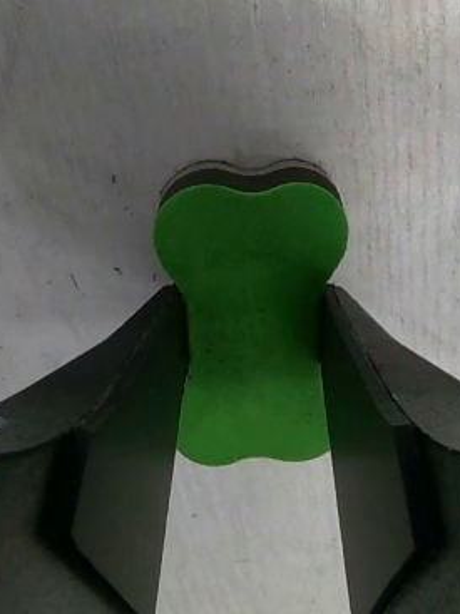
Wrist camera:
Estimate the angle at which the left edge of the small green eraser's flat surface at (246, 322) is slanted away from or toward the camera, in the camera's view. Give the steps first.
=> Normal (right, down, forward): (-0.02, 0.52, -0.85)
Result: 0 degrees
